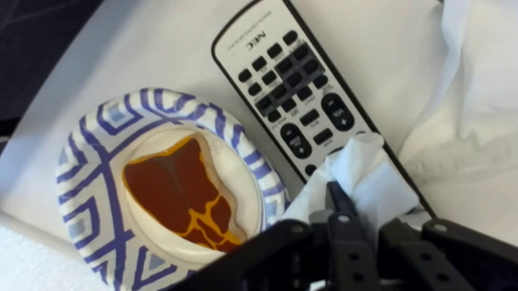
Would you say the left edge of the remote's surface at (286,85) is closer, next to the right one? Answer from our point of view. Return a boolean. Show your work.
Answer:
Normal (right, down, forward): [-0.28, 0.23, -0.93]
Result: False
